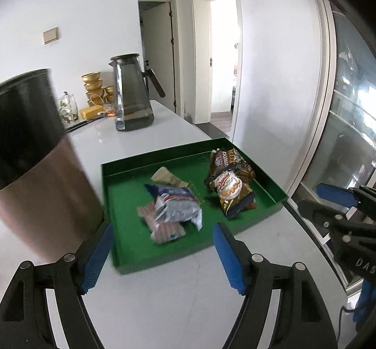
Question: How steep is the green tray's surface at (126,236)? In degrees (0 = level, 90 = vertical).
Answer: 1°.

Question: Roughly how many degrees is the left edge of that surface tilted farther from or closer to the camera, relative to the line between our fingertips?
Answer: 4° farther from the camera.

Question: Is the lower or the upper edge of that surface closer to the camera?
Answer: The lower edge.

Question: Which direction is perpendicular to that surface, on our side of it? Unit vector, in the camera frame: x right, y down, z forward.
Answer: x=0.05, y=-0.75, z=-0.66

